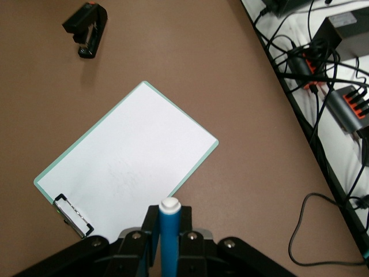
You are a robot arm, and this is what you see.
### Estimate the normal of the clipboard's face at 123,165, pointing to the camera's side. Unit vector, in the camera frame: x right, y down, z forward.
x=-0.01, y=-0.34, z=-0.94

